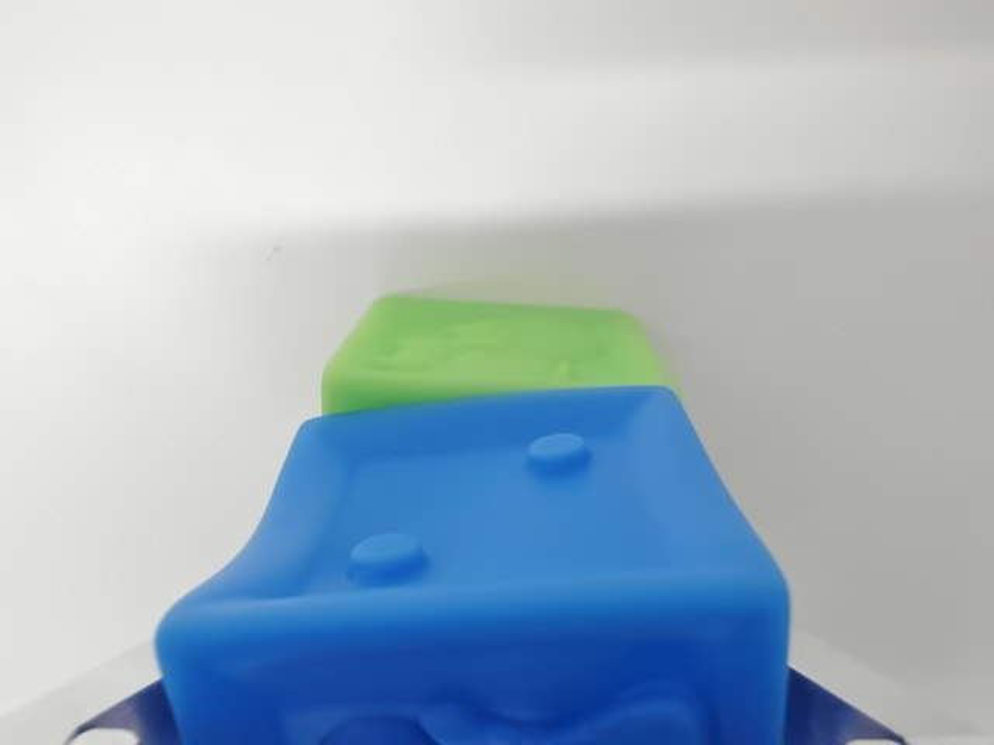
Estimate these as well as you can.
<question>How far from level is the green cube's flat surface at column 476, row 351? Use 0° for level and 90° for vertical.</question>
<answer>88°</answer>
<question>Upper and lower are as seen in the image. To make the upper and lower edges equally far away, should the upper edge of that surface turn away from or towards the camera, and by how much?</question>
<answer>Turn it 73° towards the camera</answer>
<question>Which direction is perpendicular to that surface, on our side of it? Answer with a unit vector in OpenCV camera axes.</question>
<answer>x=0.07, y=-0.95, z=-0.32</answer>
